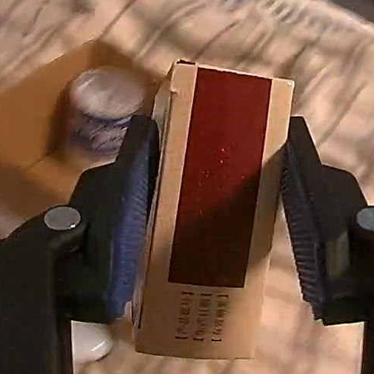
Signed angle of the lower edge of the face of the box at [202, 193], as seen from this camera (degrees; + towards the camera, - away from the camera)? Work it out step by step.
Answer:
Normal (right, down, forward): x=0.09, y=0.15, z=-0.98
Result: -9
